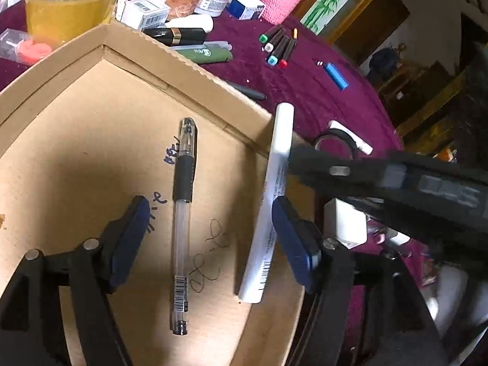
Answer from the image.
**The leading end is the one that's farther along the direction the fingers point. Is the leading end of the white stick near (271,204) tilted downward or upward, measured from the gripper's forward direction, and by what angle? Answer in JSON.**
{"direction": "up", "degrees": 51}

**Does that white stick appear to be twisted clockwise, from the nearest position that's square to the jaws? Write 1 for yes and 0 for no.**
1

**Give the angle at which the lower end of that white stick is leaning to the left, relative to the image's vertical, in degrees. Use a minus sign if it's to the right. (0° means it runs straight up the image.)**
11

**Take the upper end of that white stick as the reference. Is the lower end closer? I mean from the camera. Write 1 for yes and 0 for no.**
1

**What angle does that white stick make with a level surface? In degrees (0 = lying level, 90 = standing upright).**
16°

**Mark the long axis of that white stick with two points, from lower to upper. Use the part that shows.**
(247,302) and (285,103)

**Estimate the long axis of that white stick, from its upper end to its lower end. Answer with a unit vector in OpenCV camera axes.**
(-0.20, 0.95, -0.24)

